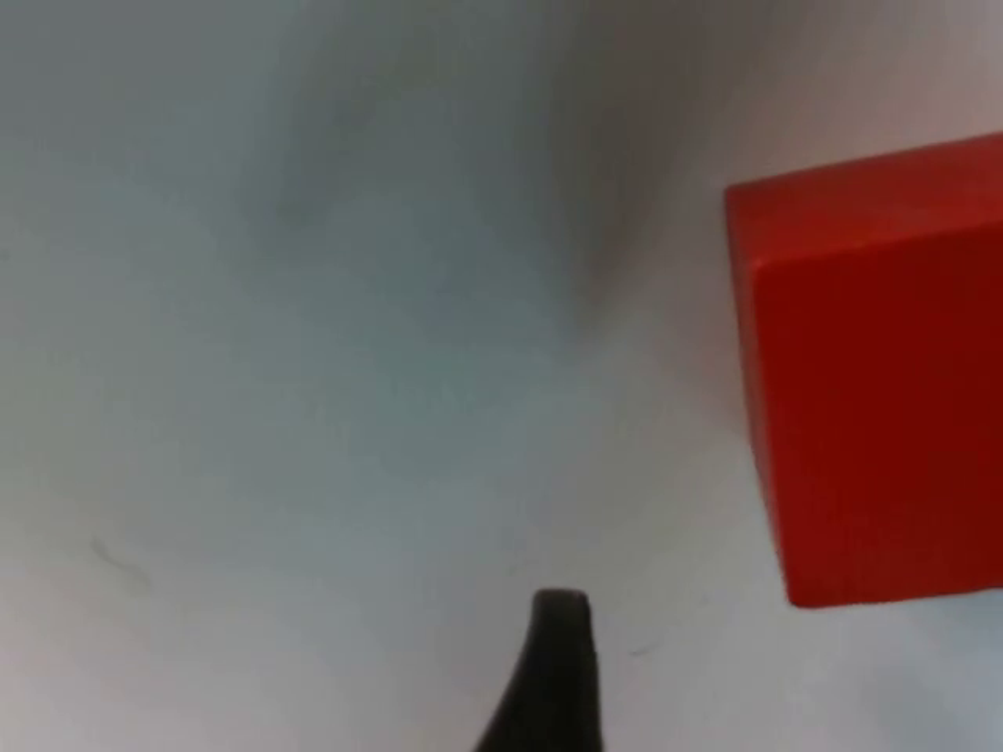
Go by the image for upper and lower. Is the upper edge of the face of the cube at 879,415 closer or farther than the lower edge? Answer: closer
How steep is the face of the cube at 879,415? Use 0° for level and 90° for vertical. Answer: 2 degrees
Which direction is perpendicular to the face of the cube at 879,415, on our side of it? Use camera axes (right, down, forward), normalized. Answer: x=-0.16, y=0.36, z=-0.92
